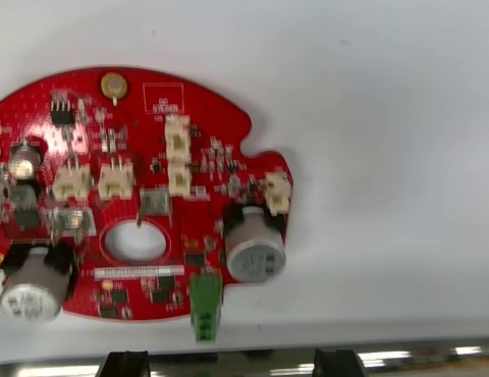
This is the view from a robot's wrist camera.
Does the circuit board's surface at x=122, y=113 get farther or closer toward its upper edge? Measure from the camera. Closer
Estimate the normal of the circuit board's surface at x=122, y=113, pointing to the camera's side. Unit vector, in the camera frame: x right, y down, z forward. (0.12, 0.57, -0.81)
